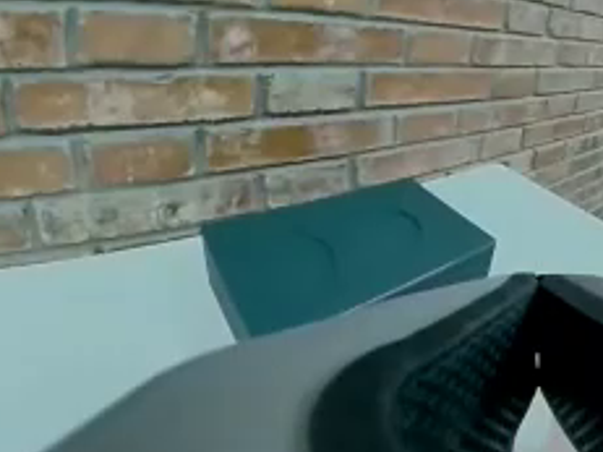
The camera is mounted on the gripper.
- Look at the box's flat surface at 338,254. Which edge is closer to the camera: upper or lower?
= Lower.
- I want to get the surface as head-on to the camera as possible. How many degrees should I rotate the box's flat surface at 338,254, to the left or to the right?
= Turn it 2 deg left.
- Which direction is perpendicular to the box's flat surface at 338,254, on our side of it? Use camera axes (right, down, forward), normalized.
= (-0.01, -0.80, -0.60)
